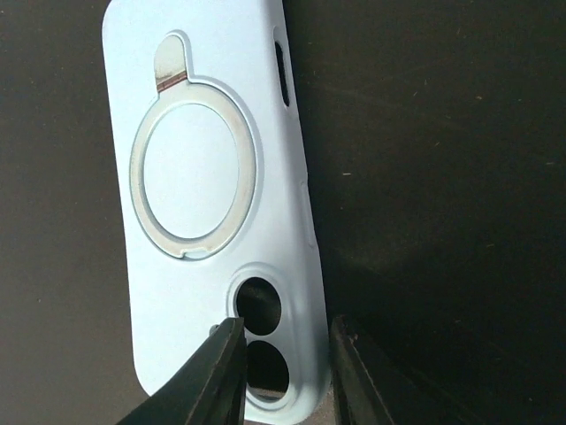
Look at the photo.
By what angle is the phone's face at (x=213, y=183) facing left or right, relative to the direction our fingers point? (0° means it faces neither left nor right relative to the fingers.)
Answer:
left by 31°
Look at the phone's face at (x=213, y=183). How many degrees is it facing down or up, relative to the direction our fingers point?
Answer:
up by 24°
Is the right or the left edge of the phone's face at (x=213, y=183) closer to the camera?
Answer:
right
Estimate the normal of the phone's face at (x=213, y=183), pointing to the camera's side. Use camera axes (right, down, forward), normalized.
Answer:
[-0.49, 0.03, -0.87]
